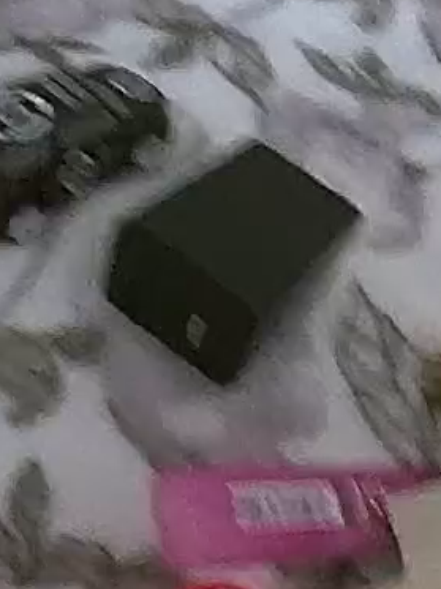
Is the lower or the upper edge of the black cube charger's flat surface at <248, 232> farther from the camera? upper
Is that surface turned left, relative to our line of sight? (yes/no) no
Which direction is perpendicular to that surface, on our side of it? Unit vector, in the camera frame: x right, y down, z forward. x=0.27, y=-0.62, z=-0.74
